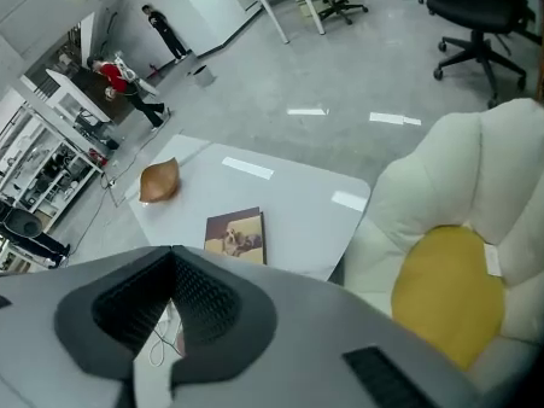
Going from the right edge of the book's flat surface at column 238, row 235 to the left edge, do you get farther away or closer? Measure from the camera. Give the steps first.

Normal (right, down, forward): [-0.29, -0.44, -0.85]
Result: farther away

